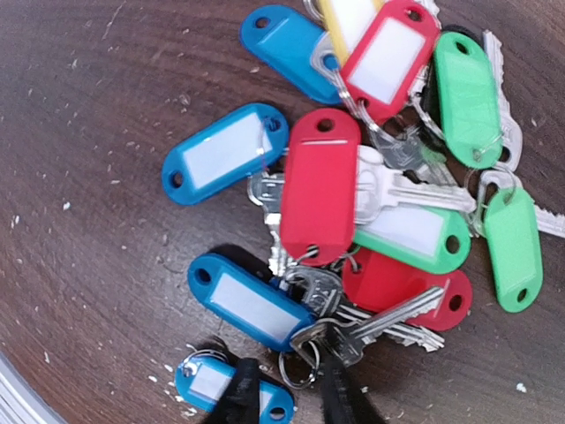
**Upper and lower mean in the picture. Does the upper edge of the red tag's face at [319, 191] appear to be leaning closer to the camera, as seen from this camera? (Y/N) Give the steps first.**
Normal (right, down, forward): x=-0.30, y=-0.22, z=-0.93
Result: N

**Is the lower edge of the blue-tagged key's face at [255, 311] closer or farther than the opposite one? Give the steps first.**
Normal (right, down, forward): x=-0.18, y=0.18, z=-0.97
Result: Farther.

